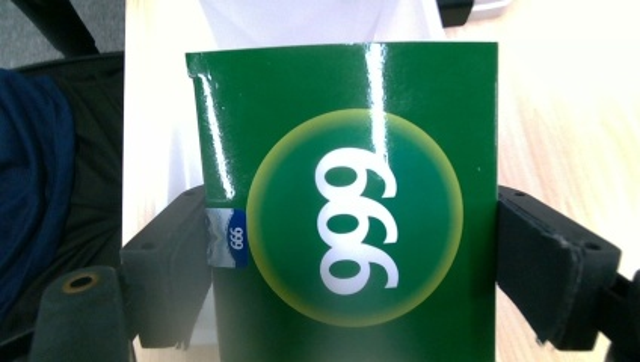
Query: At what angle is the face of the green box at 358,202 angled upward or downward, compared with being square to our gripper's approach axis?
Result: 10 deg up
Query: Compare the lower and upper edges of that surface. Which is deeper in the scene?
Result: lower
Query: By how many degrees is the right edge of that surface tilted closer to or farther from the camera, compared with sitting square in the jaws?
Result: 1 deg closer
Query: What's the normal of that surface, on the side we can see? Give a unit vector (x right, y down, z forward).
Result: x=0.00, y=0.14, z=-0.99
